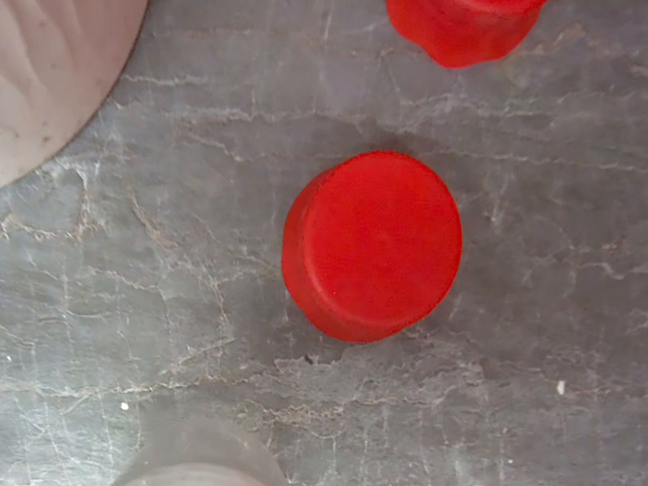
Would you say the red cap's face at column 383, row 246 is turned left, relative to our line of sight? no
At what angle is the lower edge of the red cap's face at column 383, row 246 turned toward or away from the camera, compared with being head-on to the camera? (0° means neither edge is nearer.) toward by 8°
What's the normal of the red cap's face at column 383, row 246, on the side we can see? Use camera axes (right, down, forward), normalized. [0.20, -0.14, -0.97]
